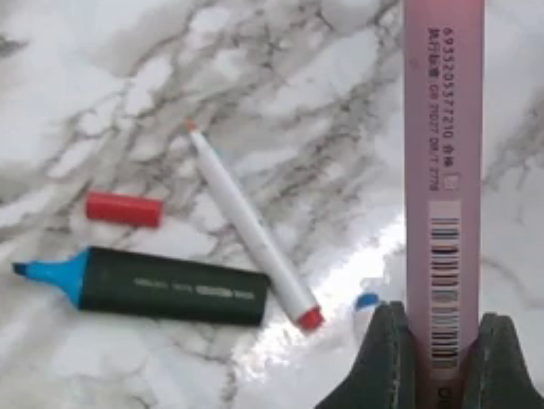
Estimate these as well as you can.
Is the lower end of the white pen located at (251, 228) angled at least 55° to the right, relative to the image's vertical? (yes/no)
No.

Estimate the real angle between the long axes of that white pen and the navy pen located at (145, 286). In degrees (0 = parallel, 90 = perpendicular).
52°.

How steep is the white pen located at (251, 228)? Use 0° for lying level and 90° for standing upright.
1°.

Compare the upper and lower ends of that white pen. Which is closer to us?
The lower end.

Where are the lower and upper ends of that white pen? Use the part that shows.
(315, 329) and (185, 124)

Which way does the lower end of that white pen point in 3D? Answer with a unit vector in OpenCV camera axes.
[0.51, 0.81, -0.30]

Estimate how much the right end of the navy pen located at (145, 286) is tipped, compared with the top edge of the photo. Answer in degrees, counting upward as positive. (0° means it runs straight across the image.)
-8

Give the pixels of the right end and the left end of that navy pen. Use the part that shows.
(265, 303) and (13, 267)

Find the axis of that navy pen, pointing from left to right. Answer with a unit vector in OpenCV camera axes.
[0.98, 0.18, 0.07]

